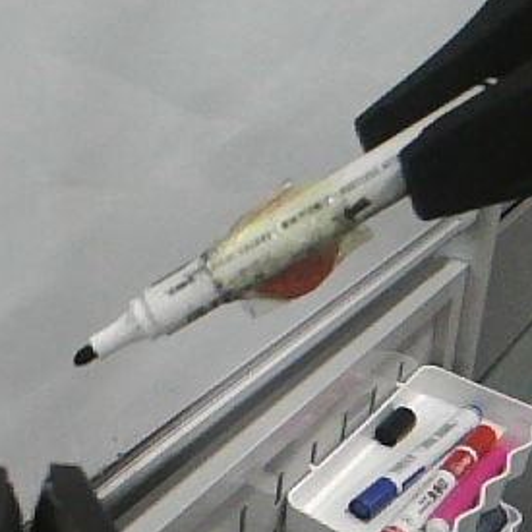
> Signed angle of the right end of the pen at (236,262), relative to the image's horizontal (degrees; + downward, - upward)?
-32
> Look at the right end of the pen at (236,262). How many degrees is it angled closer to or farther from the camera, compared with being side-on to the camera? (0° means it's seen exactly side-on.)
Farther from the camera by 2°
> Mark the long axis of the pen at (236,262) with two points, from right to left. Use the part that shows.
(411,154) and (75,362)
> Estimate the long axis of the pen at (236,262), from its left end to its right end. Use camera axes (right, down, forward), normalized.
x=0.84, y=-0.54, z=0.06
